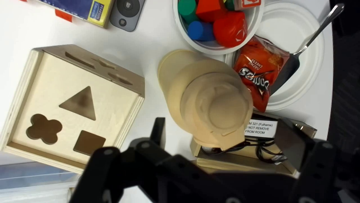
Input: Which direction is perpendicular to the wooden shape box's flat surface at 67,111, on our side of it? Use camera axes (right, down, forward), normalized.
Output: [0.15, 0.30, -0.94]
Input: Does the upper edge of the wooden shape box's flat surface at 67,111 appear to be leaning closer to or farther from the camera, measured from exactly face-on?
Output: Closer to the camera
